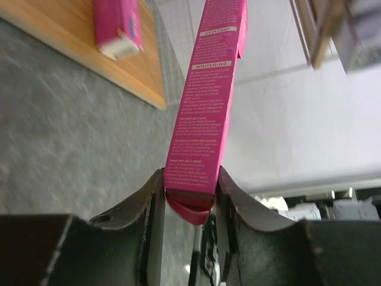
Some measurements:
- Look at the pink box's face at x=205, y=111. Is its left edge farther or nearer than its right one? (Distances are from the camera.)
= Farther
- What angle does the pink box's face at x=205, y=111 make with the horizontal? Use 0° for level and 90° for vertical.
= 88 degrees
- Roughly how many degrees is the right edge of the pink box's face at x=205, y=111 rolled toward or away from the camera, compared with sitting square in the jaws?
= 18 degrees toward
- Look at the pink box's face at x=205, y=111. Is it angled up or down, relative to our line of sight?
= Up
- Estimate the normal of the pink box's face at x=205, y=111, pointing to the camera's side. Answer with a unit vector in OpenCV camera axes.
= x=-0.32, y=-0.37, z=-0.87
